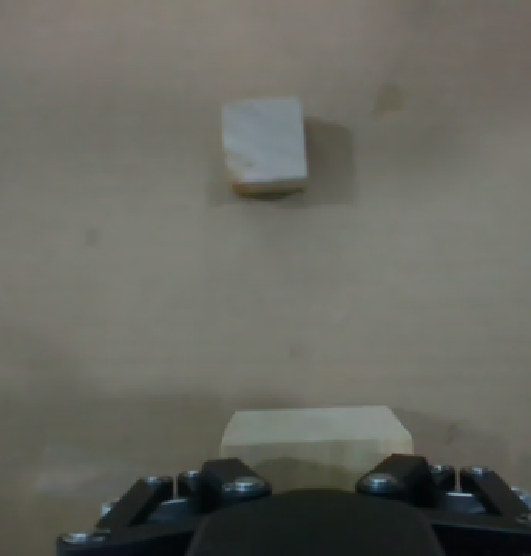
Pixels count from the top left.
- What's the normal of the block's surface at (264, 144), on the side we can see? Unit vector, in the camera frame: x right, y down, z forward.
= x=-0.06, y=-0.05, z=-1.00
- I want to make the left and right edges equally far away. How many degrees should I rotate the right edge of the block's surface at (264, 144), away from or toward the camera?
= Turn it away from the camera by 4 degrees.
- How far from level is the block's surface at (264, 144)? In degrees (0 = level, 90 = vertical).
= 2 degrees.
